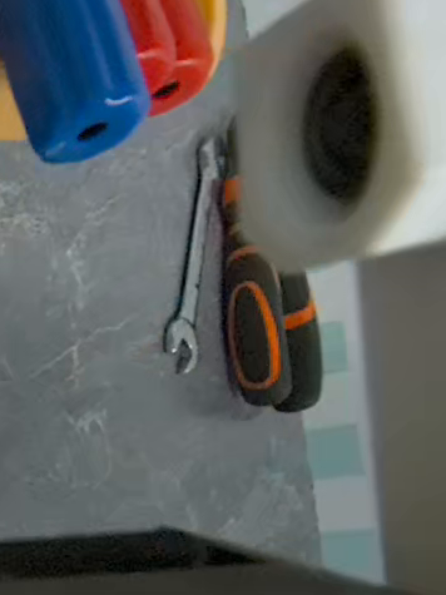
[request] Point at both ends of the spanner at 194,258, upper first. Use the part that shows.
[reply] 215,134 and 174,373
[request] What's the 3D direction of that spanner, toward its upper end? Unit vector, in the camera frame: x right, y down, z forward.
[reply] (0.04, -0.76, 0.64)
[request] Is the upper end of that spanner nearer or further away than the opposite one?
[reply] Further away
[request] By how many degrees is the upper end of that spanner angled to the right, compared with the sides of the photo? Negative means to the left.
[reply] 10
